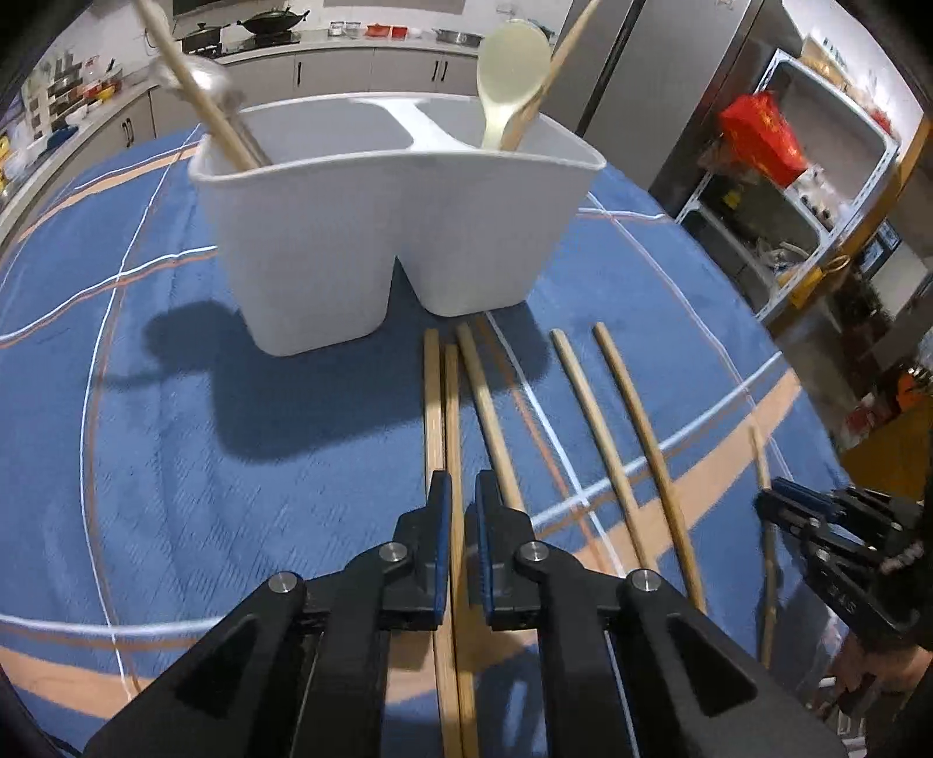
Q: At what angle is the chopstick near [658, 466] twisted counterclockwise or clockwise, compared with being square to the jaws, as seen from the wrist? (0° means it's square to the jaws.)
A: 18 degrees counterclockwise.
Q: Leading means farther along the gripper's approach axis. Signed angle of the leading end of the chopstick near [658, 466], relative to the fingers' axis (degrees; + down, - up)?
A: -47
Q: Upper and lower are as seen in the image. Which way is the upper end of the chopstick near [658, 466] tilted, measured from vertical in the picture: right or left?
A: Left.
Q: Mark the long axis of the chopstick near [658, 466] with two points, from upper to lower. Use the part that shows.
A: [596, 323] and [700, 614]
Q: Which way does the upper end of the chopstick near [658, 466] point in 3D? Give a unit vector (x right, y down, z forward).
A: (-0.23, -0.85, 0.47)
